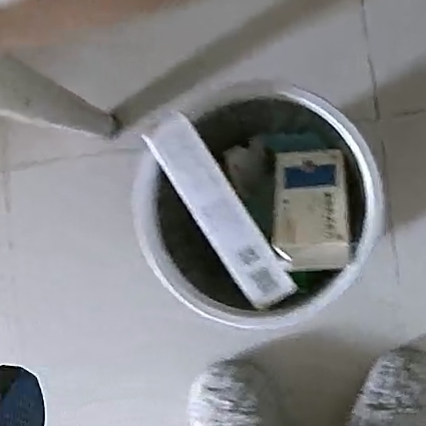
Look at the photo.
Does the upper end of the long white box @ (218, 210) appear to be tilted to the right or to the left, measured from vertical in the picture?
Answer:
to the left
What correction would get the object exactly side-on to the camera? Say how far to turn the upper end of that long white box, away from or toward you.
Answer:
turn it 6 deg away from me
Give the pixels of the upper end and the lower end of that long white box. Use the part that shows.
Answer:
(159, 118) and (279, 302)
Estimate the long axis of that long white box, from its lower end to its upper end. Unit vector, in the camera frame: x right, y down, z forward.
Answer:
(-0.55, -0.83, -0.10)
